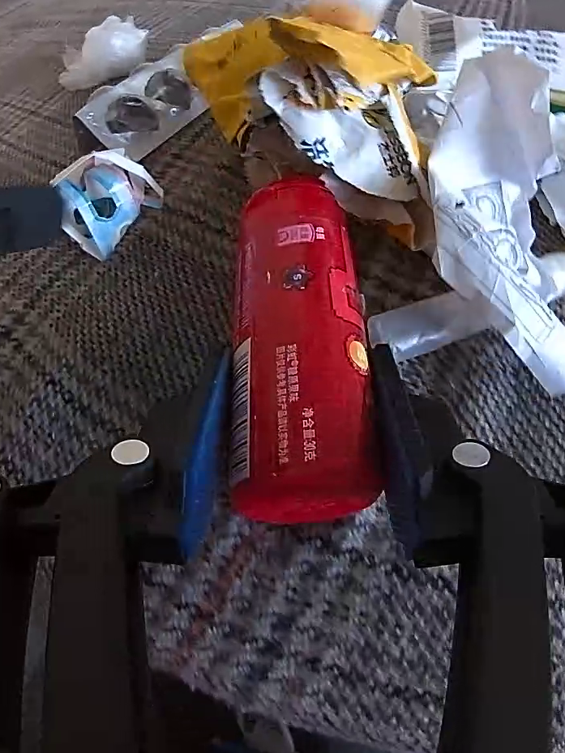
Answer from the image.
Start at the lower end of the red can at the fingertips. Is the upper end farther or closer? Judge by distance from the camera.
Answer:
farther
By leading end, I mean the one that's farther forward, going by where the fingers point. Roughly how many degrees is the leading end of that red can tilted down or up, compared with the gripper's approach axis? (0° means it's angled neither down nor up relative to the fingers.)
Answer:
30 degrees up
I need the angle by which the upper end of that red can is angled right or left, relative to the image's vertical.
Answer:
6 degrees left
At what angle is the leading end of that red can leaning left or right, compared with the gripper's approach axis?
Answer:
5 degrees left
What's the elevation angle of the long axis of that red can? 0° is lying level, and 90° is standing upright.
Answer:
0 degrees
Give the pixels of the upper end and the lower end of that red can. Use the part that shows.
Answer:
(281, 177) and (317, 521)
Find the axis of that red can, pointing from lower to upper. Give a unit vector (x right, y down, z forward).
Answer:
x=-0.07, y=-0.87, z=0.49
